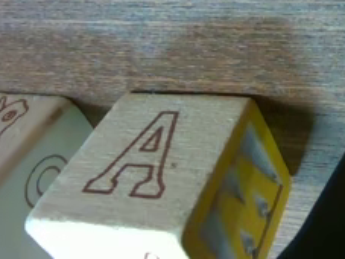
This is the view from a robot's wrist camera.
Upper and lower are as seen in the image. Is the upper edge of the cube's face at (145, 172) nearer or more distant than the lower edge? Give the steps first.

Normal (right, down, forward): (-0.39, -0.64, -0.66)
Result: more distant

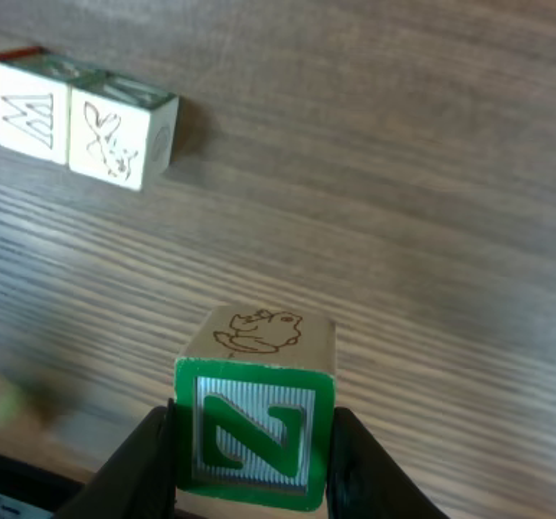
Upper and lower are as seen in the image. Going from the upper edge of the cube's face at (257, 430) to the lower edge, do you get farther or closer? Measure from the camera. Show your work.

Normal (right, down, forward): (-0.06, 0.24, -0.97)
Result: farther

